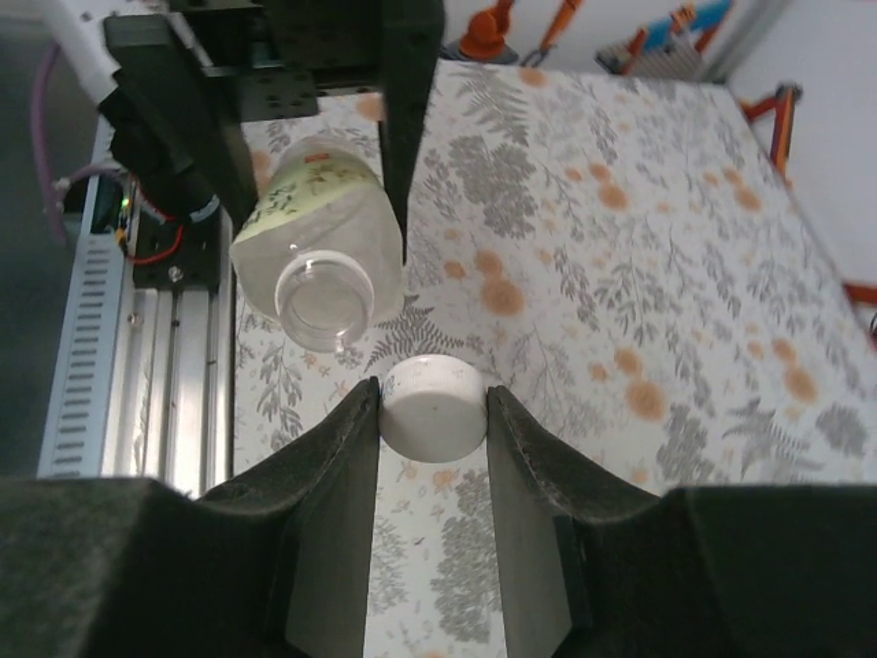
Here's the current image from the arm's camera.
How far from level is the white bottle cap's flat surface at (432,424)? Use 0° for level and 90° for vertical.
59°
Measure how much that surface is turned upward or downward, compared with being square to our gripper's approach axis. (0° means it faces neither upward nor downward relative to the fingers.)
20° upward
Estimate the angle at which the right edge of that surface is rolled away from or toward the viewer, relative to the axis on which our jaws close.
2° away from the viewer
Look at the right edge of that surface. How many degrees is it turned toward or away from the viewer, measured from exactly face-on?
1° away from the viewer
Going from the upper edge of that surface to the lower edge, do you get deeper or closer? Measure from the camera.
deeper
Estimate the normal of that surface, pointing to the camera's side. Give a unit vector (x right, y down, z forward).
[0.02, 0.50, -0.87]
